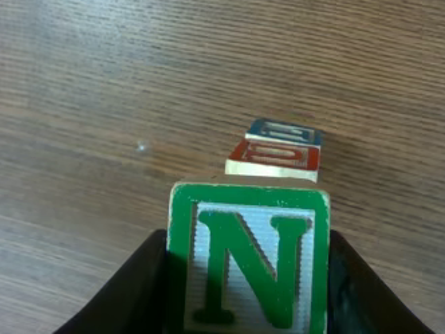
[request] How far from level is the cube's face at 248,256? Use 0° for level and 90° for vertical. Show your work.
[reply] Normal (right, down, forward): x=-0.14, y=0.05, z=-0.99
Up: x=-0.22, y=0.27, z=-0.94
Result: 14 degrees
